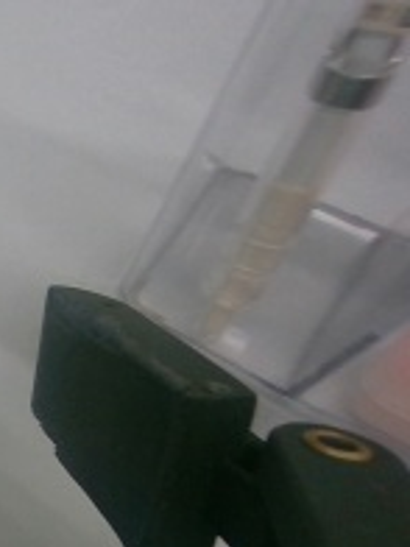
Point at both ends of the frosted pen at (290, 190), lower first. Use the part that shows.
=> (210, 339) and (397, 1)
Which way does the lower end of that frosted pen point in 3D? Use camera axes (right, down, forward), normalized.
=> (-0.34, 0.84, 0.42)
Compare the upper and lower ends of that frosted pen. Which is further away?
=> lower
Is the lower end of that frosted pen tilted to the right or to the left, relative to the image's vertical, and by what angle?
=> 29 deg left
